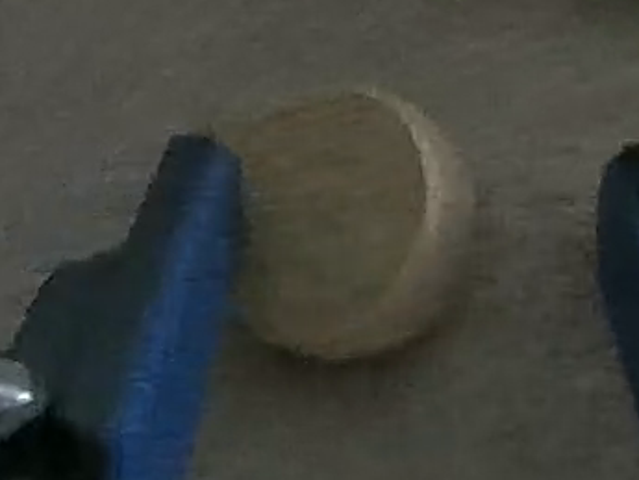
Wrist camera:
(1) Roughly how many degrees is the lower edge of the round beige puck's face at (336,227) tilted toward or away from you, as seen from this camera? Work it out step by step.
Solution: Normal (right, down, forward): [-0.28, -0.27, -0.92]
Result: 17 degrees toward me
